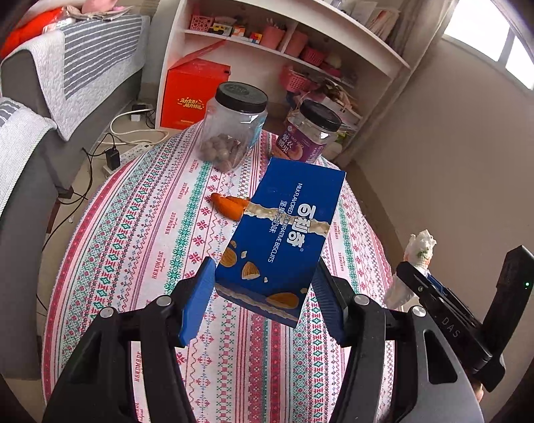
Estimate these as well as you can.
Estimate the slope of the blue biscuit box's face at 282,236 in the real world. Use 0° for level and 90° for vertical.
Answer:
36 degrees
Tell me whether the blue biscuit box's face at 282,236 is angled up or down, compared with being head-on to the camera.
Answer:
Up
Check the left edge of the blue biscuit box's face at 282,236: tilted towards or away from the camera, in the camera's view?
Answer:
Away from the camera
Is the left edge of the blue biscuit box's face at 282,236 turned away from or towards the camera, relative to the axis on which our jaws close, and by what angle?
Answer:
Away from the camera by 14 degrees
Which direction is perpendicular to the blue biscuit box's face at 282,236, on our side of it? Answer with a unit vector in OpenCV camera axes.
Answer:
[-0.20, -0.41, -0.89]
